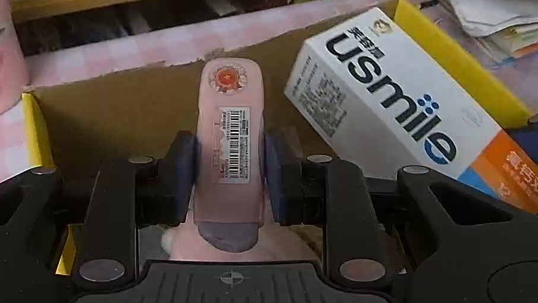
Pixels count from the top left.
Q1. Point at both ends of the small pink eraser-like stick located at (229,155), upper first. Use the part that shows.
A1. (234,58) and (223,251)

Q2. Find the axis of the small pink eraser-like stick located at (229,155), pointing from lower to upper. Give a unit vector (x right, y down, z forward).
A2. [0.00, -0.92, 0.40]

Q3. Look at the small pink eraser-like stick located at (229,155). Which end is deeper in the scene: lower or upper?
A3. Upper

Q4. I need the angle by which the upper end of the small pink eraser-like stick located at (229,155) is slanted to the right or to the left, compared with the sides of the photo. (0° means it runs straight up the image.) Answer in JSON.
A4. {"direction": "right", "degrees": 3}

